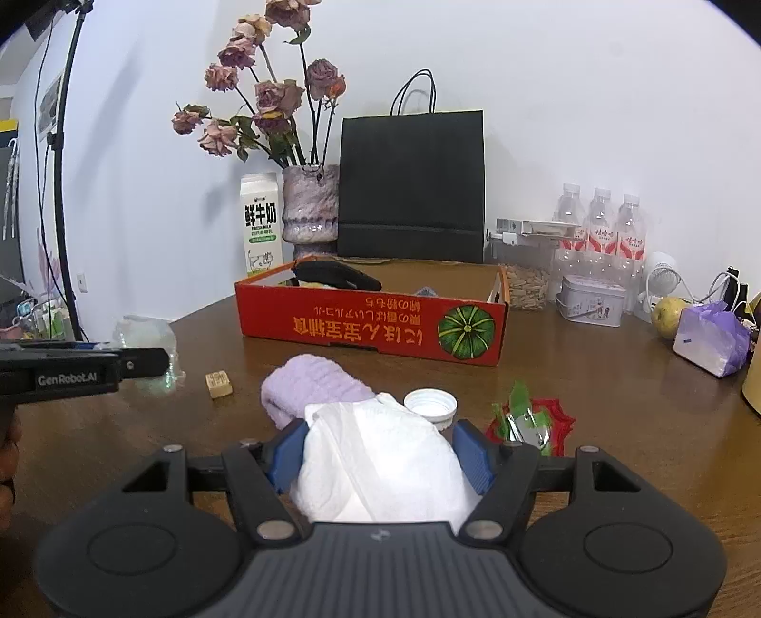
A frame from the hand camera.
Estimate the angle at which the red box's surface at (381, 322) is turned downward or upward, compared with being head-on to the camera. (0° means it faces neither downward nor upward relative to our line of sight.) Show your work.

Normal (right, down, forward): x=-0.29, y=0.33, z=-0.90
Result: 22° down.

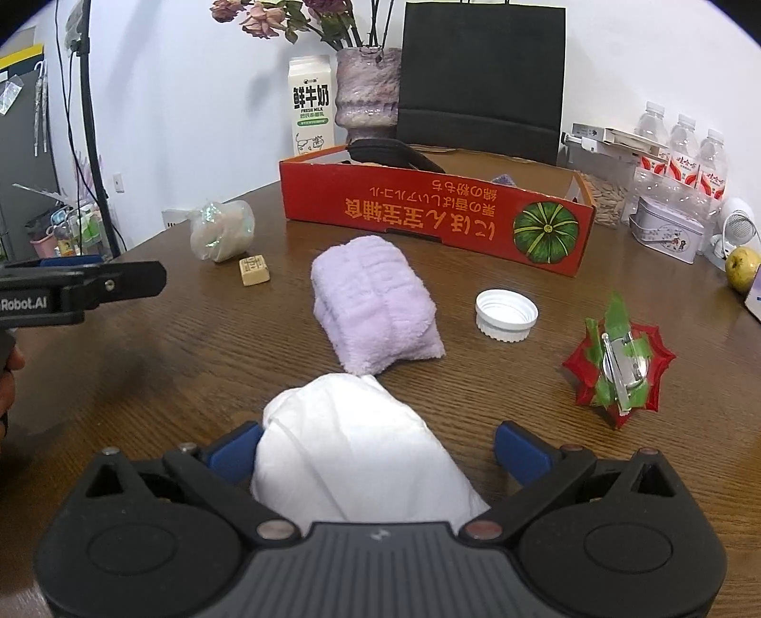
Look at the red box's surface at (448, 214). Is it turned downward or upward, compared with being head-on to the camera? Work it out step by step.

Normal (right, down, forward): x=-0.43, y=0.54, z=-0.73
Result: Down.

